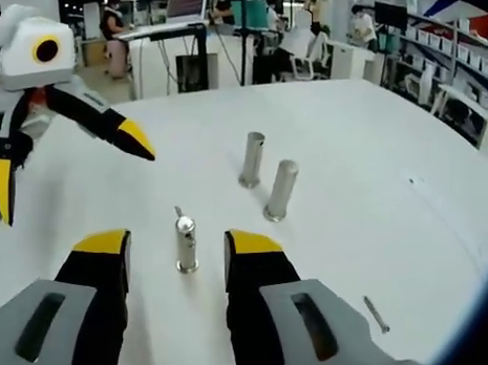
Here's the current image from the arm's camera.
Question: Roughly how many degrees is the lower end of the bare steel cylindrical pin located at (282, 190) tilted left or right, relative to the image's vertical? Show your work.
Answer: Ends: lower (271, 220); upper (291, 160)
Result: Left by 18°

